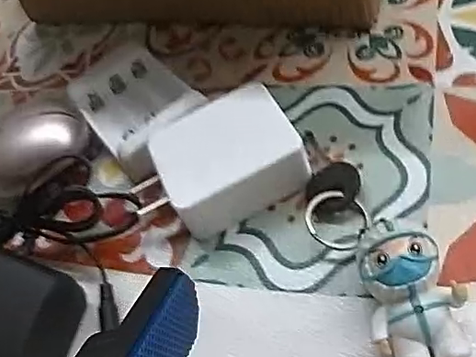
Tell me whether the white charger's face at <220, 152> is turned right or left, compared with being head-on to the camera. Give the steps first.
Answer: Normal (right, down, forward): x=-0.28, y=-0.58, z=-0.77
Result: left
